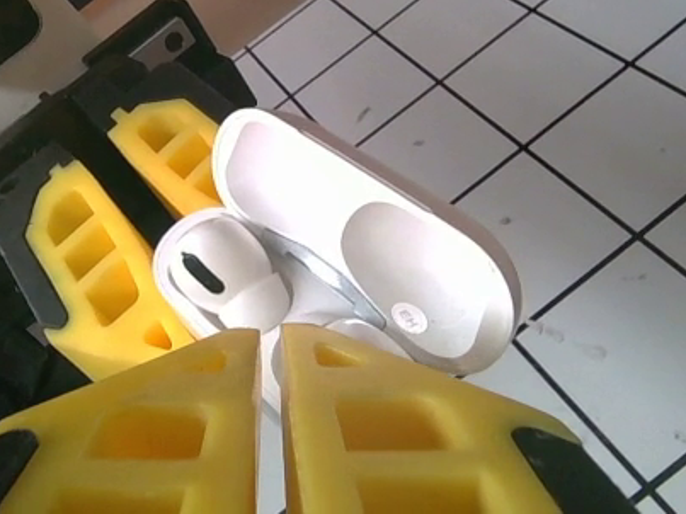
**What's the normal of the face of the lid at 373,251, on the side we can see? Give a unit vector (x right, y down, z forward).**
x=-0.59, y=0.32, z=-0.75

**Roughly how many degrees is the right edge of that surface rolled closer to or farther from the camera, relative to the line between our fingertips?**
Closer by 42°

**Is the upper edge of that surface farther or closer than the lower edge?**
Closer

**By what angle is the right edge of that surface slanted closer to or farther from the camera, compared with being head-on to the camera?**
Closer by 35°

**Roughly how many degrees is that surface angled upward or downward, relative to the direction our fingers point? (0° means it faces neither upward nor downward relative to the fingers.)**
Up by 15°

